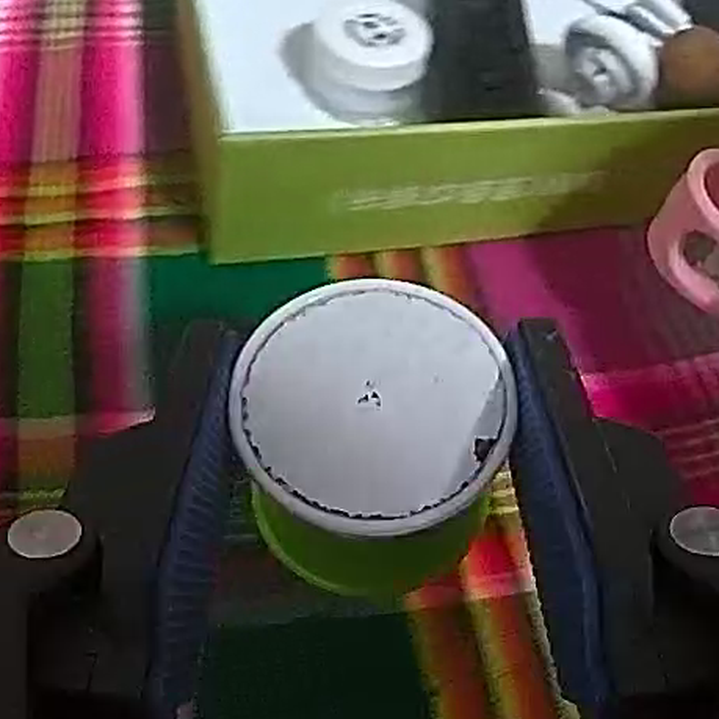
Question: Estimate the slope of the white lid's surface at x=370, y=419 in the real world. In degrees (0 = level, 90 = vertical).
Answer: 11°

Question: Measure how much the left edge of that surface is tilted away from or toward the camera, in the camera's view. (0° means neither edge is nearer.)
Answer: toward the camera by 2°

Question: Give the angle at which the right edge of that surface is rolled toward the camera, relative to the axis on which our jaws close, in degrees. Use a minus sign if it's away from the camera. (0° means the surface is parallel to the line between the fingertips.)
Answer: -1

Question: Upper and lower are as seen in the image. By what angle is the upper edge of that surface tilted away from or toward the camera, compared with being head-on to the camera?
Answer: away from the camera by 20°

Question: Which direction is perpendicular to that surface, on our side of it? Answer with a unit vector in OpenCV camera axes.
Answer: (0.02, -0.41, -0.91)

